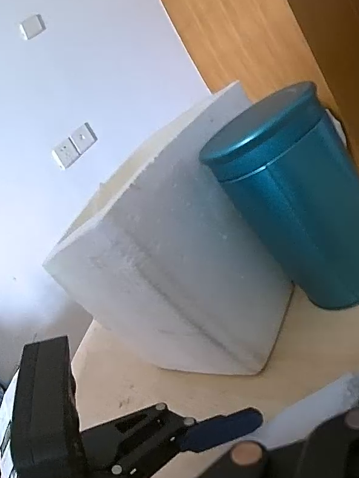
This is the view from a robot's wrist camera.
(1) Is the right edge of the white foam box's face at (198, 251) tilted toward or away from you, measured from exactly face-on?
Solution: away
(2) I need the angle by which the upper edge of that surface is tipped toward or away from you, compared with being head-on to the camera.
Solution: away by 10 deg
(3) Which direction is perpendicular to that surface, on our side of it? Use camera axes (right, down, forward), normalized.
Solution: (0.55, -0.15, -0.82)
